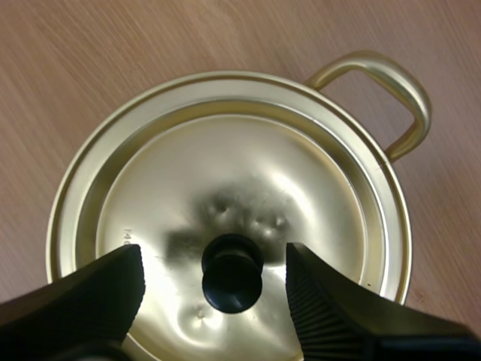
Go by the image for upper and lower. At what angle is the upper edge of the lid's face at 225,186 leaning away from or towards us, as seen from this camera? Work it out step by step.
Normal (right, down, forward): [0.02, 0.00, -1.00]
Result: towards us by 1 degree
